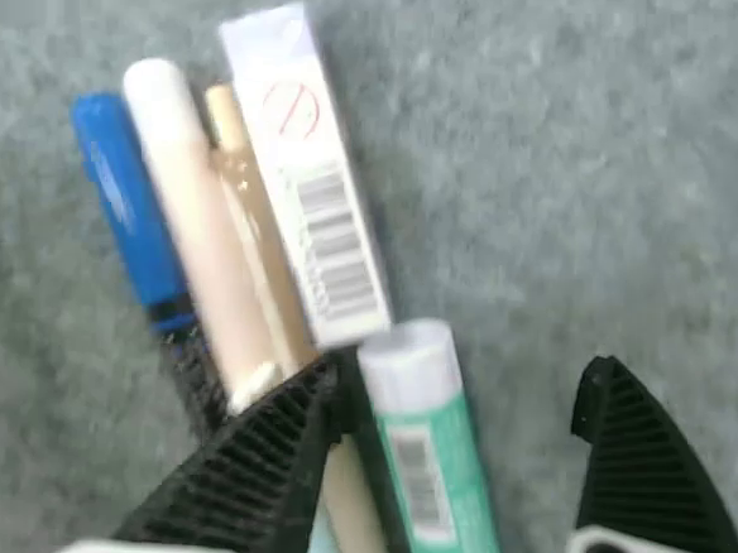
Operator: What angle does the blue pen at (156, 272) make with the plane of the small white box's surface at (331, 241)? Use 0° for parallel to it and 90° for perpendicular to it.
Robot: 0°.
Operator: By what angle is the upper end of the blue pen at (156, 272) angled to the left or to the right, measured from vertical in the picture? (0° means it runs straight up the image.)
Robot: 21° left.
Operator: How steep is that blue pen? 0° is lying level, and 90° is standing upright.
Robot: 1°.
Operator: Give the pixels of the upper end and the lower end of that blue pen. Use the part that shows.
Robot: (88, 95) and (217, 432)
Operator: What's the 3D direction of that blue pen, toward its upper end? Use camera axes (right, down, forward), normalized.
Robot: [-0.26, -0.94, -0.23]
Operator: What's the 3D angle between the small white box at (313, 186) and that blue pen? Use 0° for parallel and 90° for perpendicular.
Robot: 3°.
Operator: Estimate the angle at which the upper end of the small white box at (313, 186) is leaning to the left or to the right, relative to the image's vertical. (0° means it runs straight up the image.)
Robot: 17° left.
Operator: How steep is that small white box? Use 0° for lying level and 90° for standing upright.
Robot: 2°.
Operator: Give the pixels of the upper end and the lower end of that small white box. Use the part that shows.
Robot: (260, 11) and (360, 339)
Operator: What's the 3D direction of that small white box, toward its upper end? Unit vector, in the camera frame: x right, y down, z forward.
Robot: [-0.28, -0.94, -0.18]
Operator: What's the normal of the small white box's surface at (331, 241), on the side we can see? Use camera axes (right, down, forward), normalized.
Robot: [-0.07, 0.24, -0.97]
